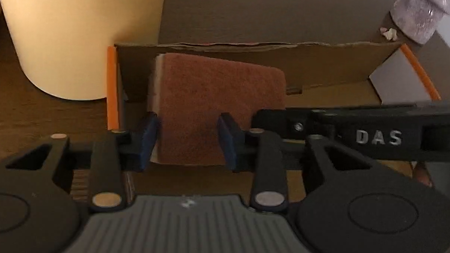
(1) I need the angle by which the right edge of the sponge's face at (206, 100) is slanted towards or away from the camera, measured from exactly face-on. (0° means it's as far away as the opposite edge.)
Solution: away by 28°
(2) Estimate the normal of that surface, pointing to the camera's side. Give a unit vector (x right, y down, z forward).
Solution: (0.52, 0.00, -0.85)
